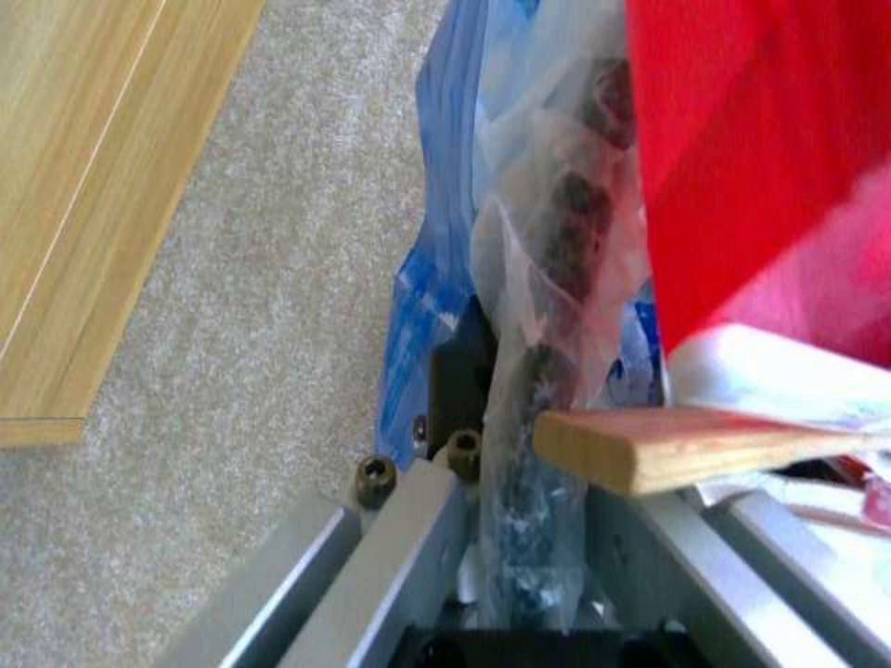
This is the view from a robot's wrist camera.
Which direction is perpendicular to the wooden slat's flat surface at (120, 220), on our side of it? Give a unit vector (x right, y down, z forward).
x=0.90, y=0.42, z=-0.07

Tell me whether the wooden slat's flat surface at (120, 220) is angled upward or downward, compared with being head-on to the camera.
Down.

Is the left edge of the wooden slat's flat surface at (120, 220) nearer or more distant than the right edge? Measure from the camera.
Nearer.

